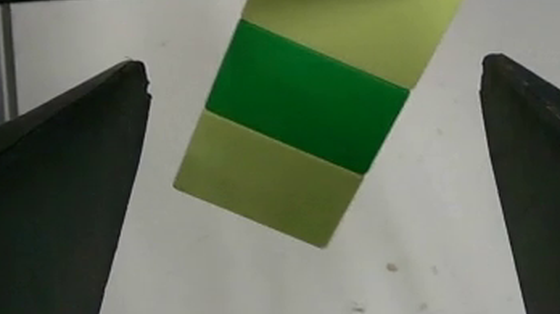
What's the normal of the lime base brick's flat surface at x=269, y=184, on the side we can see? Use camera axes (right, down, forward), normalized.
(-0.16, 0.55, -0.82)

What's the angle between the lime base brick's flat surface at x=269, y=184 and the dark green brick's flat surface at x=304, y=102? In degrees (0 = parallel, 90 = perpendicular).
1 degree

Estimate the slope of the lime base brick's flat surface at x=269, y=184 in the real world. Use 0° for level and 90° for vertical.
52 degrees

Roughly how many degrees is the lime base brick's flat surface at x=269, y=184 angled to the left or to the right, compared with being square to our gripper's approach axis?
left by 6 degrees

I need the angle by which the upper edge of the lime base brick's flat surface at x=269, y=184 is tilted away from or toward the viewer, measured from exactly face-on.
toward by 37 degrees

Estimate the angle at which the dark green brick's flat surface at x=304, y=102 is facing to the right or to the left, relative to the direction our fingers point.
left by 7 degrees

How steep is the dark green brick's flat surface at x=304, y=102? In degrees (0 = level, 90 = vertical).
51 degrees

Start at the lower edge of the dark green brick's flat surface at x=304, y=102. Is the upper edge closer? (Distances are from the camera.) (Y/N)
Y

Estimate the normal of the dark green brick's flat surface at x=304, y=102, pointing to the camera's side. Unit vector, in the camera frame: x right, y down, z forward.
(-0.18, 0.54, -0.82)

